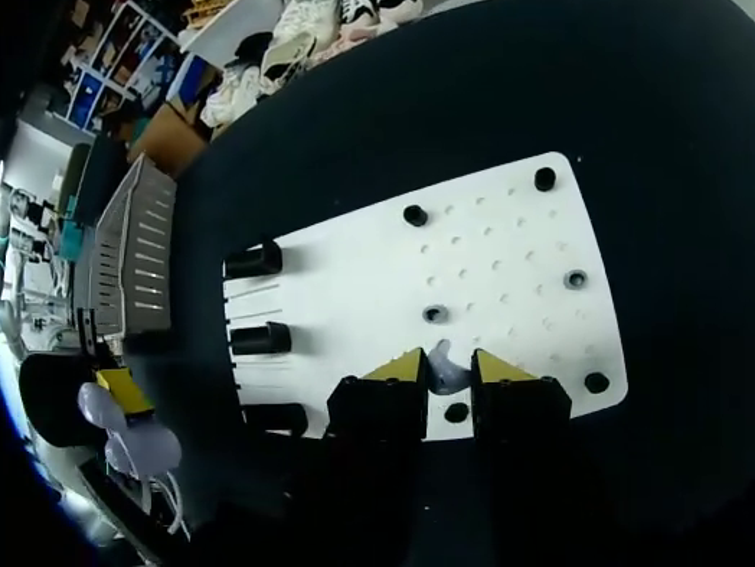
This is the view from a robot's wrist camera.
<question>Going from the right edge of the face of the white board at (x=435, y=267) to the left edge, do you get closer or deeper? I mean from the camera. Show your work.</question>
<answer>Normal (right, down, forward): x=-0.45, y=-0.07, z=-0.89
Result: deeper</answer>
